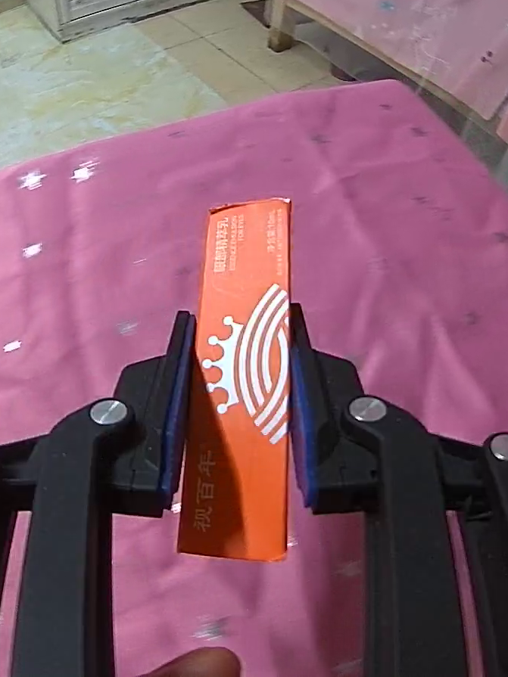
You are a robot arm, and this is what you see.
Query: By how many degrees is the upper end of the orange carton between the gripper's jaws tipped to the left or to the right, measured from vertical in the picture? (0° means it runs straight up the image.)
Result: 3° to the right.
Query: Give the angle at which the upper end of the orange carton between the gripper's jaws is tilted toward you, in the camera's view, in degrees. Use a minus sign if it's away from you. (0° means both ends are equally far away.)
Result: -18
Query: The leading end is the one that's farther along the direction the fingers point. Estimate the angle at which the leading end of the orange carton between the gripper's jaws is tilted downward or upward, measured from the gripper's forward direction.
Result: 38° upward.
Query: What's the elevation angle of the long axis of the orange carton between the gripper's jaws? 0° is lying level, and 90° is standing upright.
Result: 4°.
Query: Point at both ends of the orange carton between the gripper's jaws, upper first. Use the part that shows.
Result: 247,197 and 230,561
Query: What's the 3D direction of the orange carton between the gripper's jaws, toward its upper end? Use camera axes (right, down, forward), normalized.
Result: [0.03, -0.93, 0.36]
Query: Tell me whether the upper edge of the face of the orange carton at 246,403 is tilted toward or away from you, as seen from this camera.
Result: Away from me.
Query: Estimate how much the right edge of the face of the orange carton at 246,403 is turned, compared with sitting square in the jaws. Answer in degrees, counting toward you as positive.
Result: 18
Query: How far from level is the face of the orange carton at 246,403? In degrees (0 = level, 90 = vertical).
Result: 21°.
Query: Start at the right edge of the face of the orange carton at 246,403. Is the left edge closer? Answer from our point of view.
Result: No.
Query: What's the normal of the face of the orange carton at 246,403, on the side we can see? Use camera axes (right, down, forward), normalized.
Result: [-0.26, -0.35, -0.90]
